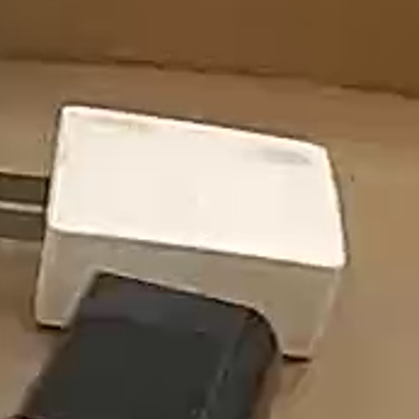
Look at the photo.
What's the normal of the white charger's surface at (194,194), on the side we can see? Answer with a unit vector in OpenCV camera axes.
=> [0.20, -0.82, -0.53]
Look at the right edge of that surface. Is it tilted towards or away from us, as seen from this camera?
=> away
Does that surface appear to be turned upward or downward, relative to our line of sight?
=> up
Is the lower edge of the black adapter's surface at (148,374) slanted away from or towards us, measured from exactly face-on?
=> towards
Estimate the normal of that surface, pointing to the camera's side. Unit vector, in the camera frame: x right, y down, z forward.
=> [0.19, -0.85, -0.50]
